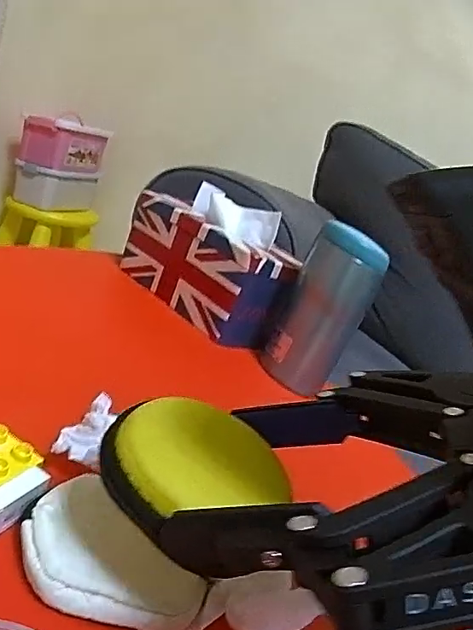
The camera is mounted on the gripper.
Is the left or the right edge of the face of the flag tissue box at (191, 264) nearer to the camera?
Right

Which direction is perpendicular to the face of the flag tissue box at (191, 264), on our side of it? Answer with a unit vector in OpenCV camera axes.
(-0.63, -0.04, -0.77)

